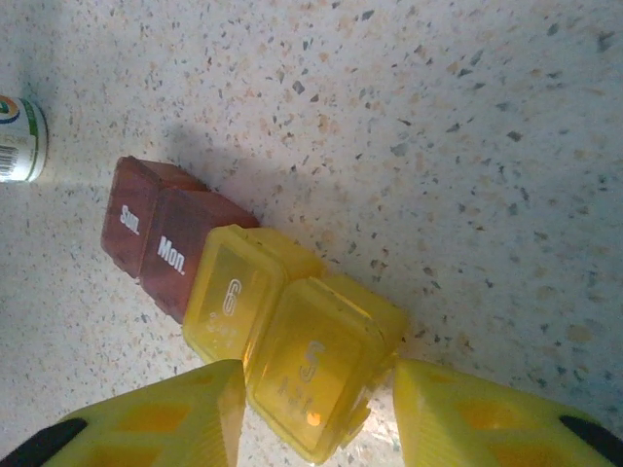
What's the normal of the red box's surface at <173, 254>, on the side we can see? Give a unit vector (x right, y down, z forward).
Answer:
[-0.58, 0.06, -0.81]
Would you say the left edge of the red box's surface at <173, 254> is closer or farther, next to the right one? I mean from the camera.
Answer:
farther
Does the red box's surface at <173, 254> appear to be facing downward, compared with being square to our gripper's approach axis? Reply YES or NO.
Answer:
NO
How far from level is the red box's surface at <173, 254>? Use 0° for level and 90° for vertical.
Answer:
2°
